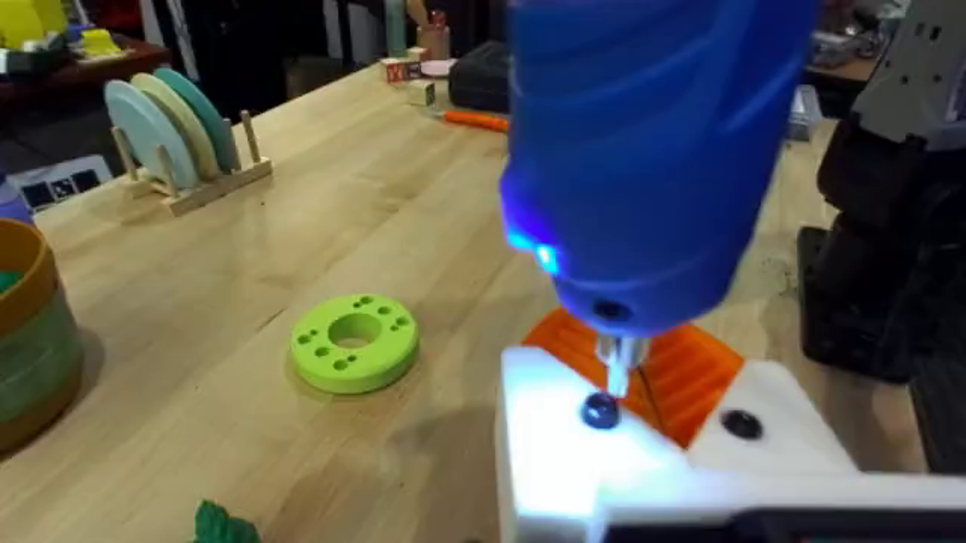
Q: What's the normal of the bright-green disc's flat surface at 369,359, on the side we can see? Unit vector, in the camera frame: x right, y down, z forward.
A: x=0.04, y=-0.80, z=-0.59
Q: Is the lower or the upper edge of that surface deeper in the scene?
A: The upper edge.
